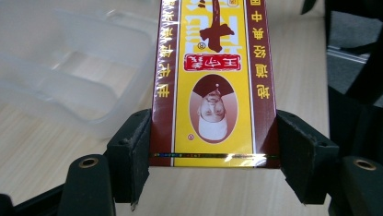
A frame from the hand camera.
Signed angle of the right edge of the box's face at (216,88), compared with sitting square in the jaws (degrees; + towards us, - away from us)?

0

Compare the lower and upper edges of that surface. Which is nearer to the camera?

lower

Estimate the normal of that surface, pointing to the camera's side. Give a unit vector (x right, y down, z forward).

x=-0.02, y=-0.28, z=-0.96

